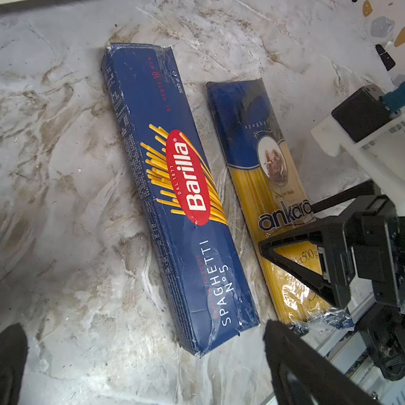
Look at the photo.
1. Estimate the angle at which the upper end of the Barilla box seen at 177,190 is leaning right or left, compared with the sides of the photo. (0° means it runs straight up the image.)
left by 17 degrees
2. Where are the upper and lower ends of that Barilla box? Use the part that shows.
130,35 and 225,349
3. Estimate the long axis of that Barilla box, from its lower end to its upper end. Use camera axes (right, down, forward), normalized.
[-0.31, -0.95, 0.04]
